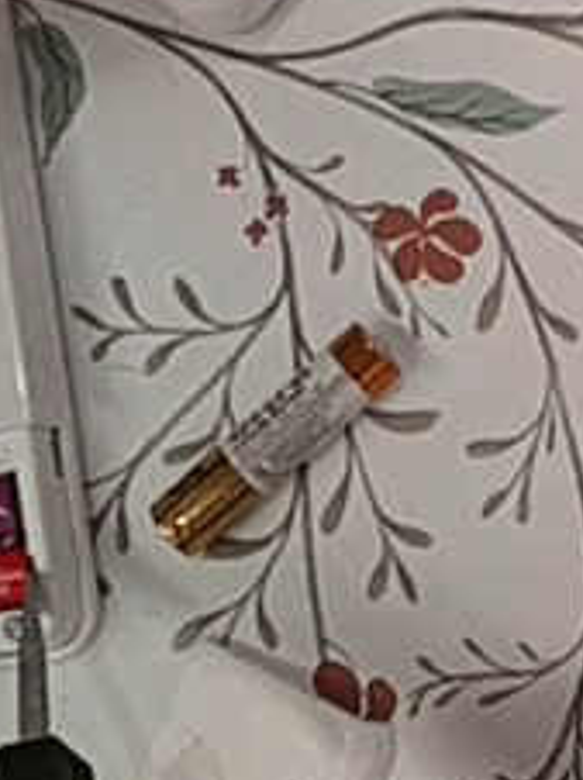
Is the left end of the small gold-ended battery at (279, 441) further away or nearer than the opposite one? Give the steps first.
Ends: left (167, 540); right (390, 341)
Axis, right to left (right, down, forward): [-0.74, 0.66, 0.14]
Result: further away
